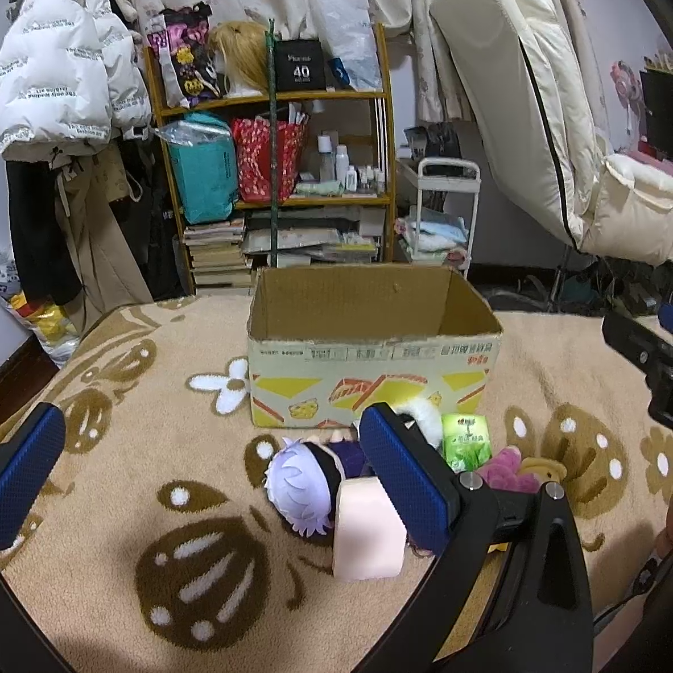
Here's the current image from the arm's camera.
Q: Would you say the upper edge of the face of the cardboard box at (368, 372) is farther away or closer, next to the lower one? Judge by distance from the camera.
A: Closer
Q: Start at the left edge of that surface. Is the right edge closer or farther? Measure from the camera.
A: Farther
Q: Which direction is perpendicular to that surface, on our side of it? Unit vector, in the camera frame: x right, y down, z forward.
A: (0.11, 0.60, -0.79)
